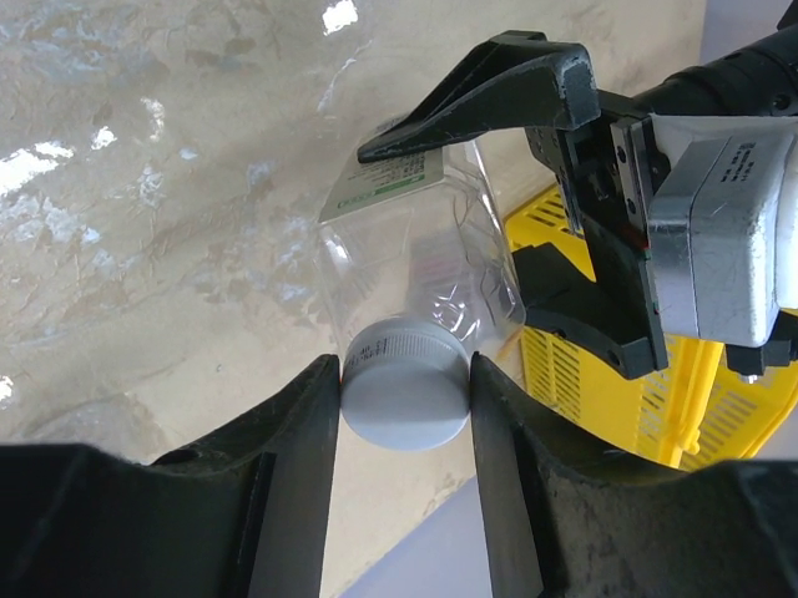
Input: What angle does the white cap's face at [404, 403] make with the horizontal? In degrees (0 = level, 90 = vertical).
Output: 38°.
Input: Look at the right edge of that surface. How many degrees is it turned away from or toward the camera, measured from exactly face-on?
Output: Toward the camera by 3°.
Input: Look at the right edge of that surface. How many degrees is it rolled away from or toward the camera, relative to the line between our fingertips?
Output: Toward the camera by 2°.
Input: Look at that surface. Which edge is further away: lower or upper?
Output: The lower edge.
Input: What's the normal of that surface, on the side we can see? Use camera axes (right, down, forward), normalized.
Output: [-0.05, 0.44, -0.89]
